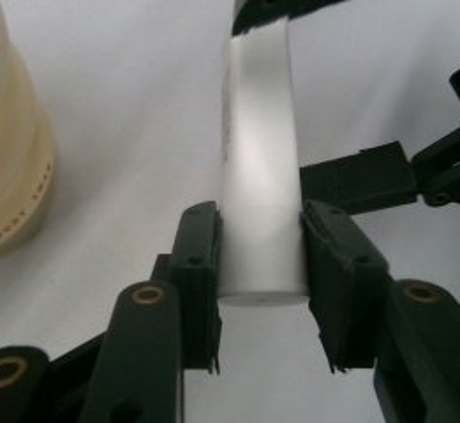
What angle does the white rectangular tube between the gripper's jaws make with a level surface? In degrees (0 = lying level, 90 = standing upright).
2 degrees
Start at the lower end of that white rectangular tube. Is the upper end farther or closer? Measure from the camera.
Farther
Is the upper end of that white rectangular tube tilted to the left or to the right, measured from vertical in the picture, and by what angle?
To the left by 1 degree
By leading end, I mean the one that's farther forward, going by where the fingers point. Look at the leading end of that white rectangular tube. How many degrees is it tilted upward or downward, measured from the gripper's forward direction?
Upward by 52 degrees
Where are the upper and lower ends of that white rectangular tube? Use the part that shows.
(258, 21) and (261, 305)
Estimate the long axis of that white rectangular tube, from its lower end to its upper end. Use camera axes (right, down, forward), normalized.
(0.02, -0.94, 0.35)
